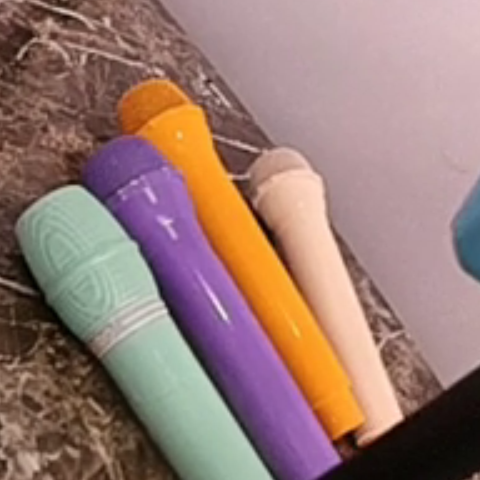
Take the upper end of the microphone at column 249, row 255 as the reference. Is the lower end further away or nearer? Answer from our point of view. nearer
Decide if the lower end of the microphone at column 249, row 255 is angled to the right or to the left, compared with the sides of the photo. right
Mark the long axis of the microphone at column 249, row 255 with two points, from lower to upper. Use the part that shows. column 349, row 432 and column 143, row 82
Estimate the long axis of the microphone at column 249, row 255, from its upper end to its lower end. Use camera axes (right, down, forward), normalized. [0.49, 0.84, -0.22]
